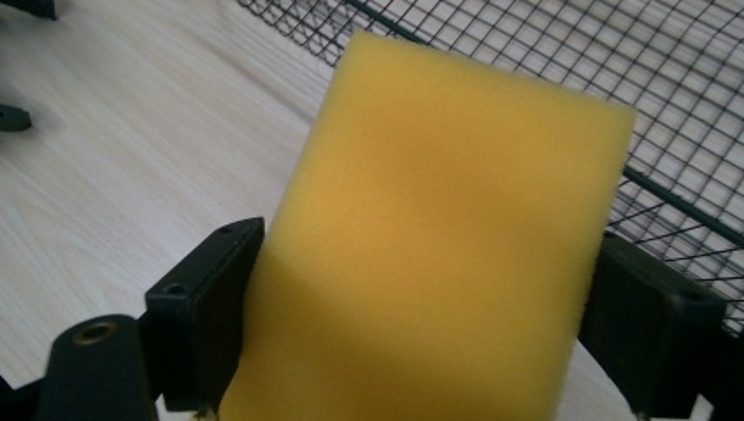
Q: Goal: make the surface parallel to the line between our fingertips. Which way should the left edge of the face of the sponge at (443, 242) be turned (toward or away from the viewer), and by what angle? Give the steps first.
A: Normal (right, down, forward): x=-0.10, y=-0.15, z=-0.98
Line between the fingertips: x=1.00, y=0.01, z=0.01
Result: Turn it toward the viewer by 6 deg
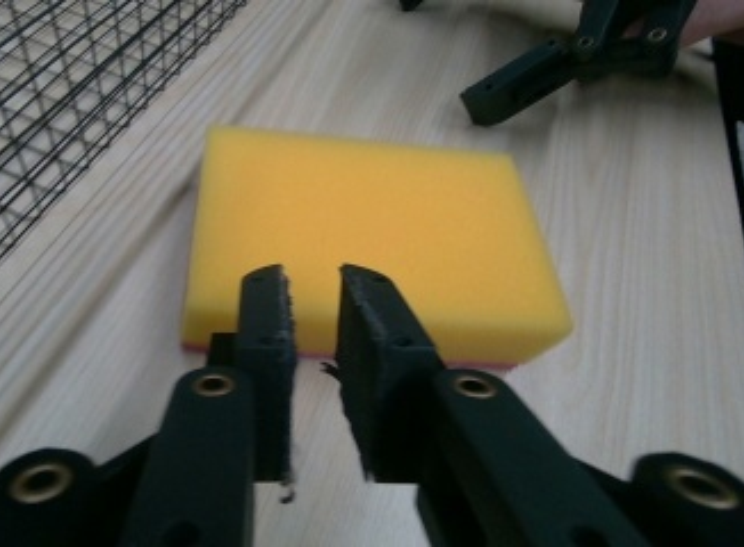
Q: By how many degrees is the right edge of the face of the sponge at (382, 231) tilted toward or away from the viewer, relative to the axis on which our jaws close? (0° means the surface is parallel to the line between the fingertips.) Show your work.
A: Normal (right, down, forward): x=0.30, y=-0.50, z=-0.81
Line between the fingertips: x=0.98, y=0.00, z=0.20
Result: Away from the viewer by 8 deg
